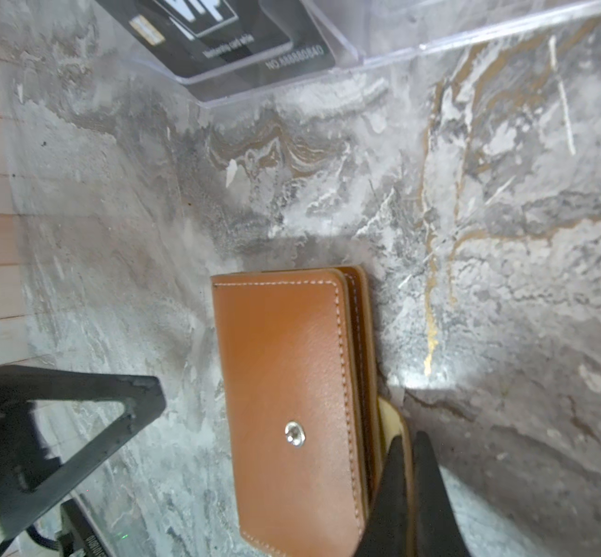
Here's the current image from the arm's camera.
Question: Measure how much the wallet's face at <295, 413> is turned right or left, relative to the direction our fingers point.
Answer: 29 degrees left.

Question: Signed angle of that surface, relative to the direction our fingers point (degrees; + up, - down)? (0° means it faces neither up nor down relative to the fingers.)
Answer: 20

